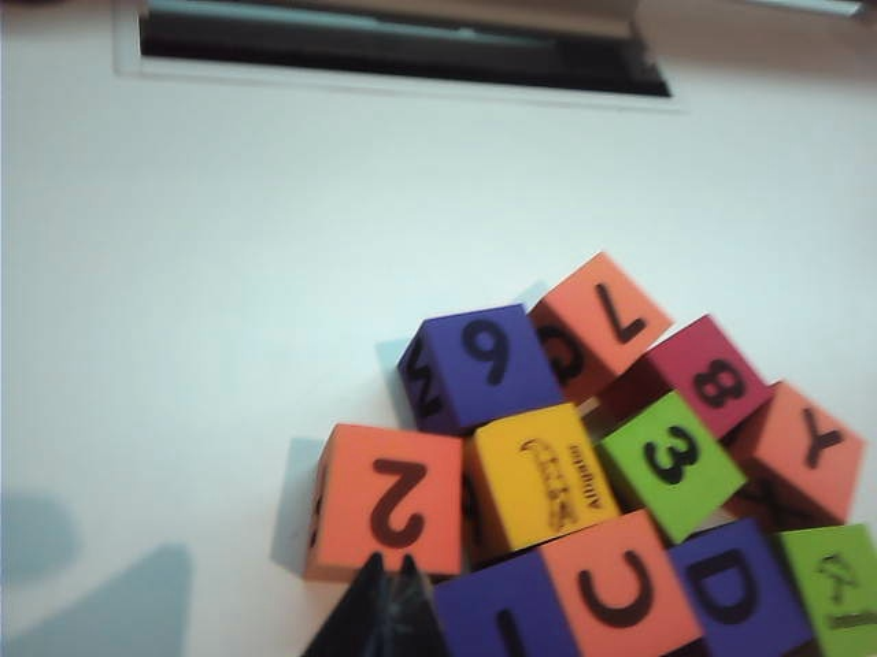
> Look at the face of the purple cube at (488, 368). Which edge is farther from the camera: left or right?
The right edge
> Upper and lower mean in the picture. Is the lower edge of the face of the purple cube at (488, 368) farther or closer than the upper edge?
Closer
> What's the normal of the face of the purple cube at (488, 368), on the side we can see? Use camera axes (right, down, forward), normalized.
(0.27, -0.47, -0.84)
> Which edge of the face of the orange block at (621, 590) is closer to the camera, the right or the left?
The left edge
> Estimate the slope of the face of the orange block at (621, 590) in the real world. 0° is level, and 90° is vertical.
0 degrees
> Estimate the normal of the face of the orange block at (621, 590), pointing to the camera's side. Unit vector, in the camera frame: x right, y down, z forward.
(0.27, -0.46, -0.84)
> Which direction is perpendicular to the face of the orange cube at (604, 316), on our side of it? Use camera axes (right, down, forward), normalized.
(0.27, -0.46, -0.84)
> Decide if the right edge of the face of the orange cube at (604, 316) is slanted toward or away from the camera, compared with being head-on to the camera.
Away from the camera
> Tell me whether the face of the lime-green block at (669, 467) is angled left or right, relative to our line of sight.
Right
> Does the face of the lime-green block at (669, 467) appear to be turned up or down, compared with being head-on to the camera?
Up
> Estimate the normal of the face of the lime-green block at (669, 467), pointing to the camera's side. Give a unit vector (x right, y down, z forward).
(0.28, -0.46, -0.84)
